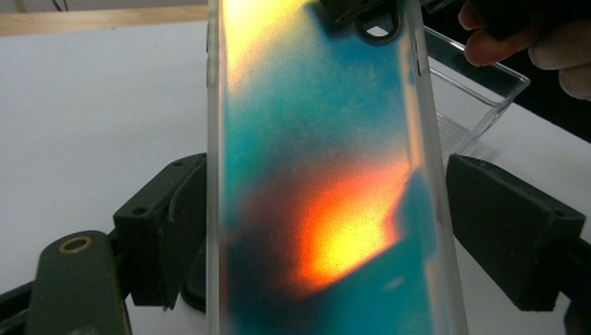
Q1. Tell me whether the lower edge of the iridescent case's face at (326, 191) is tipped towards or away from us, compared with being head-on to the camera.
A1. Towards us

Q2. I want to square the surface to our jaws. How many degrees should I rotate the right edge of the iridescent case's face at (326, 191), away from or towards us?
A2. Turn it away from us by 3 degrees

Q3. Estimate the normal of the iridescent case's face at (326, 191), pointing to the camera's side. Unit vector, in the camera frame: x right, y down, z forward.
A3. [-0.06, -0.23, -0.97]

